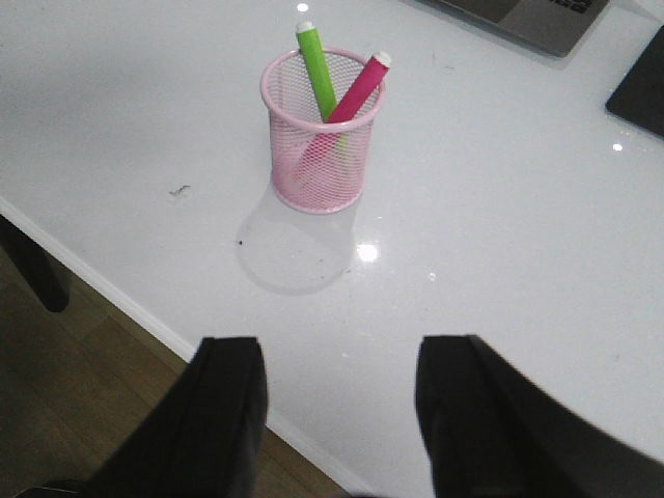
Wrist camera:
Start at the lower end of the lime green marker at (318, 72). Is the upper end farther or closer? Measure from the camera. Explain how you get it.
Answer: Ends: upper (304, 21); lower (331, 119)
Axis, lower to upper (right, down, forward): [-0.26, -0.82, -0.50]
Result: Closer
